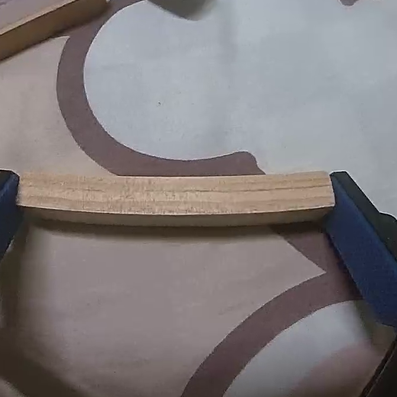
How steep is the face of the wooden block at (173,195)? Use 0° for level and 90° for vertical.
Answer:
2 degrees.
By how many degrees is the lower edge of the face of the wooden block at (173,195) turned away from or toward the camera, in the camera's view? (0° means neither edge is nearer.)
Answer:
17 degrees toward.
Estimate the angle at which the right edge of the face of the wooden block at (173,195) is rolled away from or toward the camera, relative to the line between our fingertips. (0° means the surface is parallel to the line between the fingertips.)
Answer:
2 degrees toward.
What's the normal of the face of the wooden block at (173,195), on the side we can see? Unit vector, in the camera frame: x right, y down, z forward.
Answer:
(0.03, -0.28, -0.96)
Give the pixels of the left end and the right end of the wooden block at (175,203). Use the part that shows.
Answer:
(17,194) and (333,195)
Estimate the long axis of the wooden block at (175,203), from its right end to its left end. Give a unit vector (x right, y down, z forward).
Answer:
(-1.00, 0.01, -0.04)
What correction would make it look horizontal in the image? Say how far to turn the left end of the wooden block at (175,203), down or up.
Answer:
0 degrees.
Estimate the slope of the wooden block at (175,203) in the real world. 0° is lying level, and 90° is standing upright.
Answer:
2 degrees.
